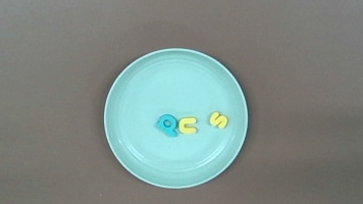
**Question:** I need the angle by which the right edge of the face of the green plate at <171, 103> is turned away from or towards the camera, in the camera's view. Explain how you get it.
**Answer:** Normal (right, down, forward): [0.00, 0.17, -0.98]
Result: 2° towards

